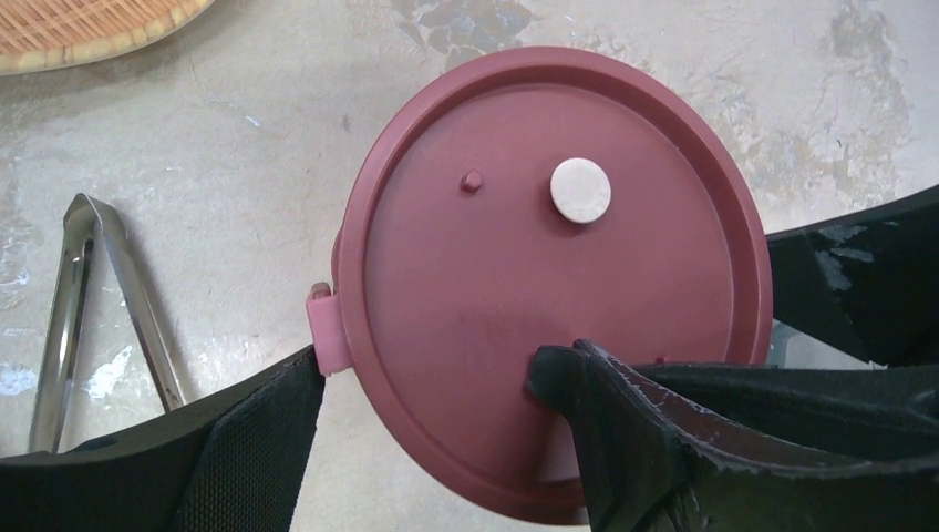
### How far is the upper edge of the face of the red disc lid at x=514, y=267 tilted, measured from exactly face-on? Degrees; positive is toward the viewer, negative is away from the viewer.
-5

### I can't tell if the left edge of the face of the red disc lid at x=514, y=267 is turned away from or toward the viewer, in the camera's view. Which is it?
Toward the viewer.

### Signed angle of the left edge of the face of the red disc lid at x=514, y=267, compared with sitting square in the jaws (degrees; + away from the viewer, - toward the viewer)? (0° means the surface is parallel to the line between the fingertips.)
-16

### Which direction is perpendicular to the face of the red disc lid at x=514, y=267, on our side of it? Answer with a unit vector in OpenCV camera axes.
[0.26, -0.09, -0.96]

